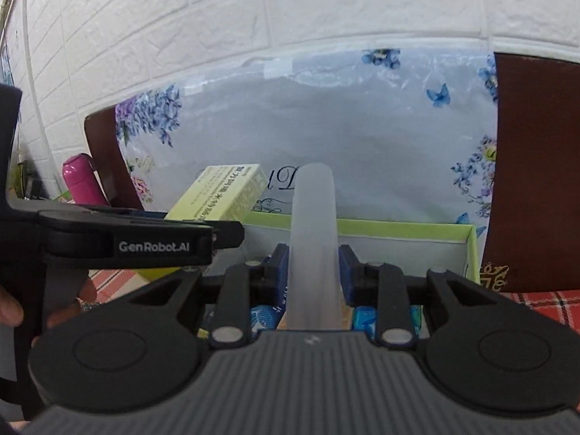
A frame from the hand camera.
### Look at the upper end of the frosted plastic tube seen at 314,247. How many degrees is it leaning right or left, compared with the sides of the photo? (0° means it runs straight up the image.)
0 degrees.

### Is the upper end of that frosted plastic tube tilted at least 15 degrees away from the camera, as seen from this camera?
Yes.

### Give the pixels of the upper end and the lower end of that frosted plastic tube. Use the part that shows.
314,163 and 313,330

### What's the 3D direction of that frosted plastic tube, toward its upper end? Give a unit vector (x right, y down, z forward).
[0.06, -0.78, 0.62]

